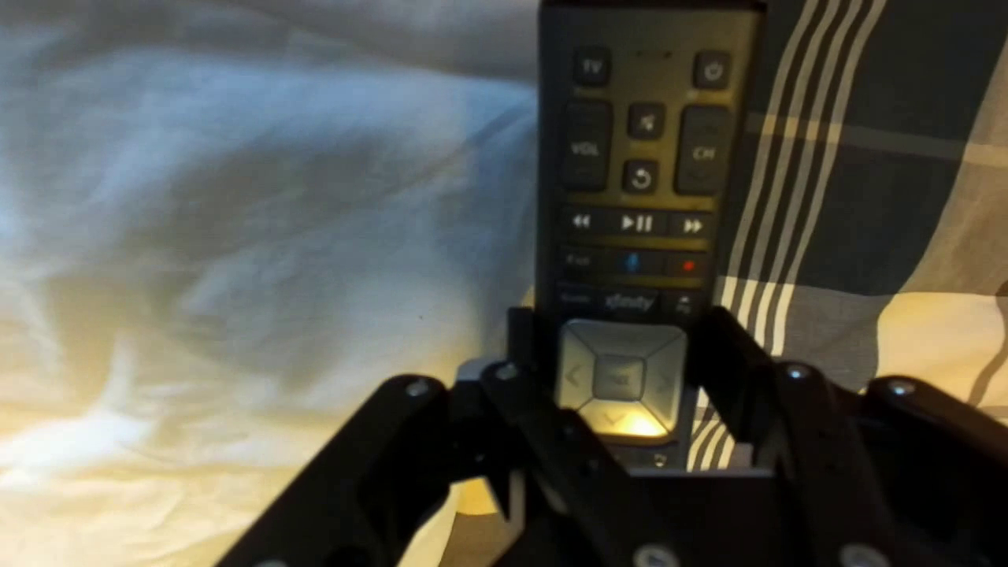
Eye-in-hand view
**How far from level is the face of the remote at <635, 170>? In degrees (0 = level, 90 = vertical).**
15 degrees

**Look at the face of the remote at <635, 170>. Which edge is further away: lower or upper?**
the lower edge

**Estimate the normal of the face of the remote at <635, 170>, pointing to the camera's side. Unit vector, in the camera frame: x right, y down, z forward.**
[-0.09, 0.37, -0.92]

